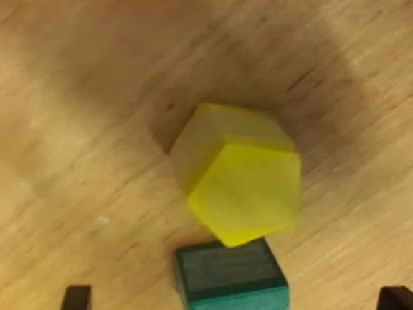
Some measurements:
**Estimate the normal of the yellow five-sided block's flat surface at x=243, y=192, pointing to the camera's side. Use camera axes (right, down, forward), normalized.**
(0.19, 0.43, -0.88)

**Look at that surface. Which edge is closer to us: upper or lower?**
Upper.

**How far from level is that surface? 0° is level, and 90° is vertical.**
1 degree.

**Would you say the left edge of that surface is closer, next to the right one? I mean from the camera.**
Yep.

